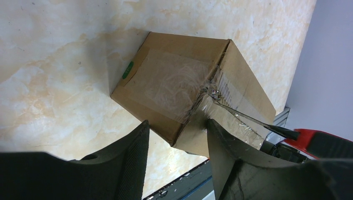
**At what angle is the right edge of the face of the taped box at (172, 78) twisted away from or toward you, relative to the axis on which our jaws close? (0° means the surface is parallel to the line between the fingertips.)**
Toward me by 35 deg.

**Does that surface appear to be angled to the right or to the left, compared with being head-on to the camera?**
To the left.

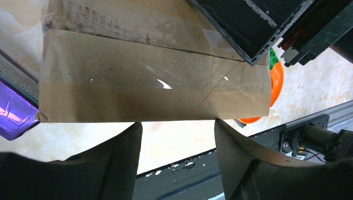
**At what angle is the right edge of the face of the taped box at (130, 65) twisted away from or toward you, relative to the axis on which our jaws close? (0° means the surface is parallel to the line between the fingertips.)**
Away from me by 23 deg.

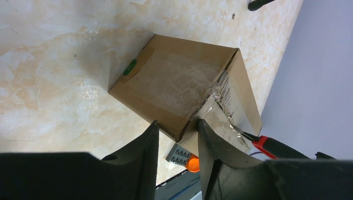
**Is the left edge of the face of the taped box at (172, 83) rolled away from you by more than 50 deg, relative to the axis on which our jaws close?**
No.

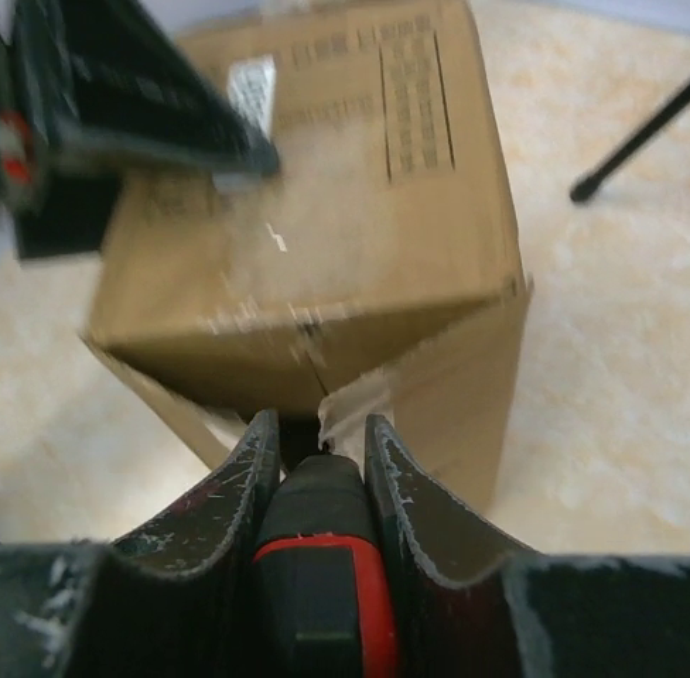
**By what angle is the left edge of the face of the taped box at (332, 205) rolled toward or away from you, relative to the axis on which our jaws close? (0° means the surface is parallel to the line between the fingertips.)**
Away from me by 13 deg.

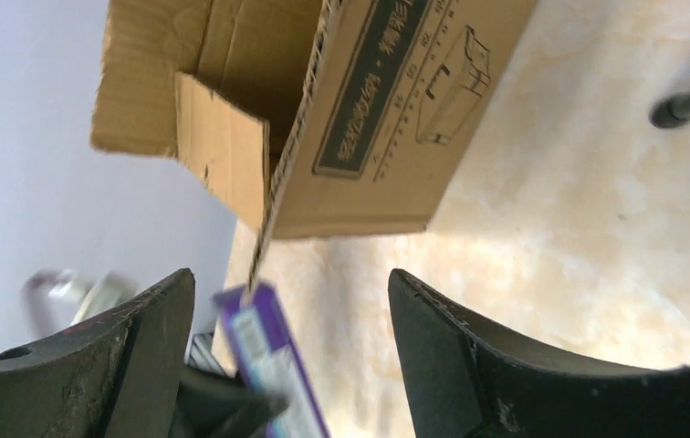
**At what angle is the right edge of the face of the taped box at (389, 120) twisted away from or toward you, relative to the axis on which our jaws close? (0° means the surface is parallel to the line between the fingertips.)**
Away from me by 35 deg.

